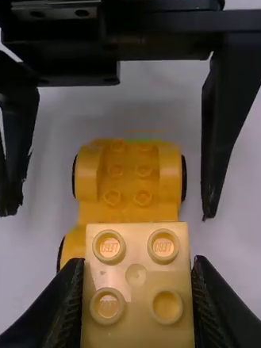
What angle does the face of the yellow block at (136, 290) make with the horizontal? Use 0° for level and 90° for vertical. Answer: 6 degrees
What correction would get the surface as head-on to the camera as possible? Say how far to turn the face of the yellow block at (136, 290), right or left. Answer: turn it 1 degree left
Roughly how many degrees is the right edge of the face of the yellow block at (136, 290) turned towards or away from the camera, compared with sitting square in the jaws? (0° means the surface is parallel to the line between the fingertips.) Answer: 1 degree away
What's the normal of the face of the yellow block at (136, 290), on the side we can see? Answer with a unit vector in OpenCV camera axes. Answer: [-0.01, -0.39, -0.92]
